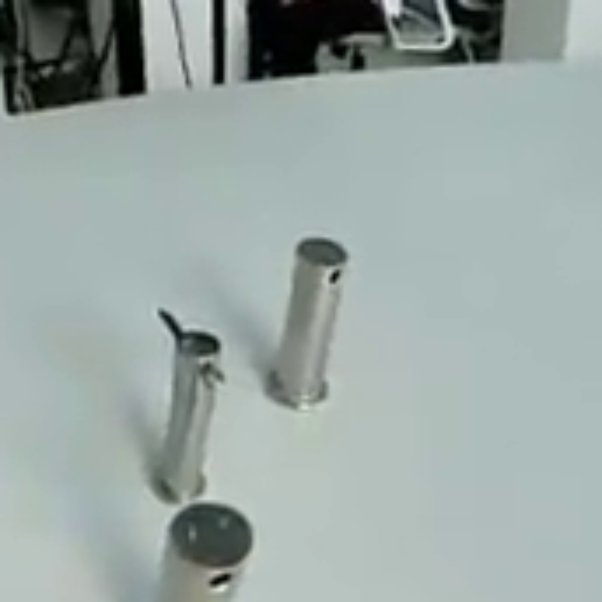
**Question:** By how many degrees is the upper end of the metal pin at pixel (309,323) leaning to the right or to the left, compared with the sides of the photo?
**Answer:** Right by 11 deg

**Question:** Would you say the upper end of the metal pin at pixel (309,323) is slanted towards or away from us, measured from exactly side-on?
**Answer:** Towards

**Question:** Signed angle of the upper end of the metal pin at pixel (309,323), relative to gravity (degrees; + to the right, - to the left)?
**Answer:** 0

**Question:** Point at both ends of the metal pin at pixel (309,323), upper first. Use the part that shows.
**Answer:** (324,239) and (291,406)

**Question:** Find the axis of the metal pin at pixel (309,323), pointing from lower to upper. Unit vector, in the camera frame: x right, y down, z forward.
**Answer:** [0.16, -0.84, -0.53]

